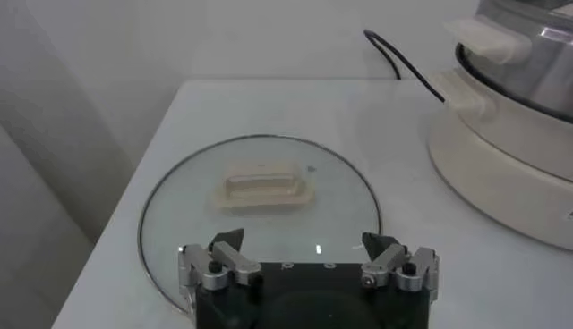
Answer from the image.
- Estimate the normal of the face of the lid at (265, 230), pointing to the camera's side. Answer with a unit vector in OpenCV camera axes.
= (0.05, -0.74, -0.67)
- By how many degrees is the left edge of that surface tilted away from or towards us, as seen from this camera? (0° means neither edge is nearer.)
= 0 deg
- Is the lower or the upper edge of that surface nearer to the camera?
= lower
